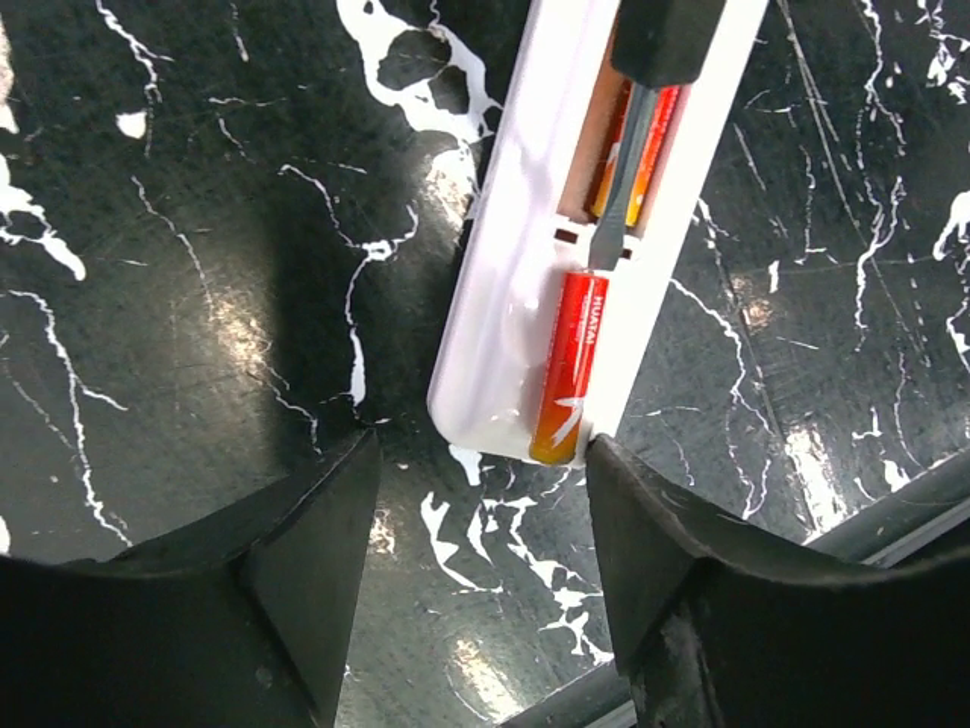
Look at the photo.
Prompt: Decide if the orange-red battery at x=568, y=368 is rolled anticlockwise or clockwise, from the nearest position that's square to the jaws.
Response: clockwise

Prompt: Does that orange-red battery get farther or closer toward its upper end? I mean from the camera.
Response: closer

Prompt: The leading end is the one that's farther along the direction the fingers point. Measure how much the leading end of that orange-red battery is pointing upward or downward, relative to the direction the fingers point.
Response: 57° upward

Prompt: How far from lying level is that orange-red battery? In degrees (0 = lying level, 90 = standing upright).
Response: 2°

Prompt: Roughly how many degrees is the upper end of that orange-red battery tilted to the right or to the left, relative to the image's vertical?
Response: 11° to the right

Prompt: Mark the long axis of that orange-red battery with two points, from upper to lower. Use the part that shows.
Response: x=586, y=271 and x=550, y=464

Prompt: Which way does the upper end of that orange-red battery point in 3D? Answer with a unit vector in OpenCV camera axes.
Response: (0.14, -0.95, -0.27)

